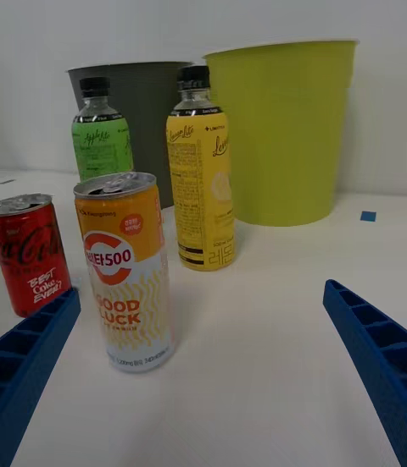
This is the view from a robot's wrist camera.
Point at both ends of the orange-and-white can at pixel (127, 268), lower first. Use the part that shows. (145, 370) and (110, 174)
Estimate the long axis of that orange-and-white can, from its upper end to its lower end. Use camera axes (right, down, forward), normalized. (0.08, 0.90, 0.43)
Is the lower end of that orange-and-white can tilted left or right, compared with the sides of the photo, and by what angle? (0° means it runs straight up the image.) Right by 10°.
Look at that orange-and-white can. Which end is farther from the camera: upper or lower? The lower end.
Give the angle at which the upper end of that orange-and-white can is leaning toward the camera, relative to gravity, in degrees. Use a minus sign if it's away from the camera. 0
